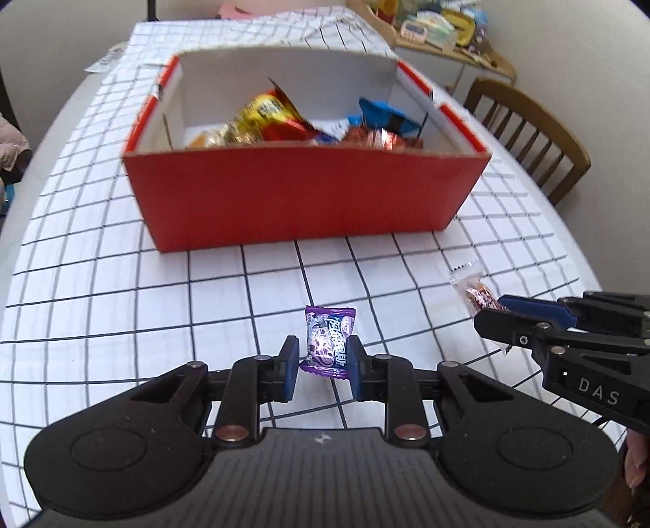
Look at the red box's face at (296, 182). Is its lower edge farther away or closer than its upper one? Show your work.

Normal (right, down, forward): x=0.18, y=0.88, z=-0.45
Result: farther away

